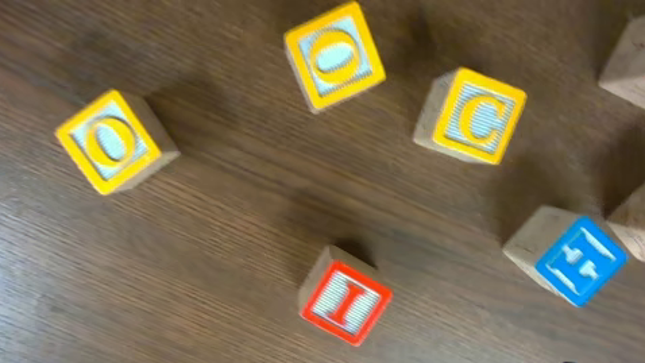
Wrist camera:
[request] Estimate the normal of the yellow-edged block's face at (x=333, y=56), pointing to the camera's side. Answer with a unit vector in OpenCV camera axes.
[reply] [0.06, 0.09, -0.99]
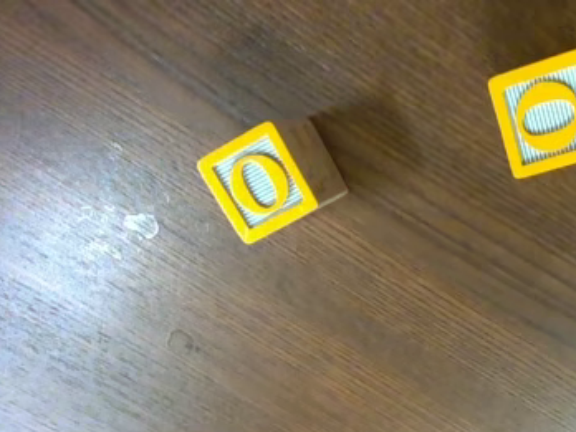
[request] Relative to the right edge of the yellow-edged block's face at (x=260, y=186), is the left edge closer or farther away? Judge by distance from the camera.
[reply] farther away
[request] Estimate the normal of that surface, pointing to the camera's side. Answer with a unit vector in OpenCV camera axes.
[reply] [-0.39, 0.22, -0.90]
